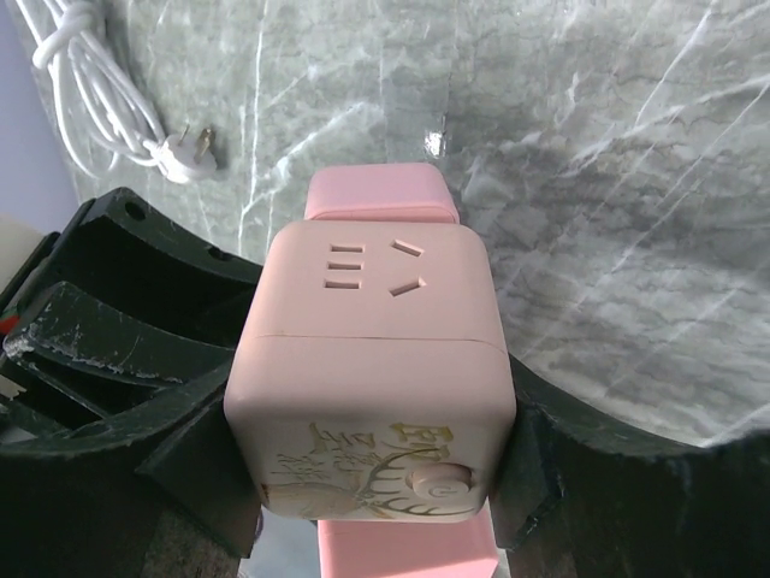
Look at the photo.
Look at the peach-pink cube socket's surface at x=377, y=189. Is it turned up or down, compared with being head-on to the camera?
up

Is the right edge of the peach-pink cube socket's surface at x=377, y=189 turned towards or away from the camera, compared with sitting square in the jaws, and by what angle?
1° away

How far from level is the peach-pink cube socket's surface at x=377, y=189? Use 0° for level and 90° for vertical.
86°

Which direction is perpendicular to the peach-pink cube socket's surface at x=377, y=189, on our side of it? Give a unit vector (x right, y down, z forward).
(0.00, -0.80, -0.60)

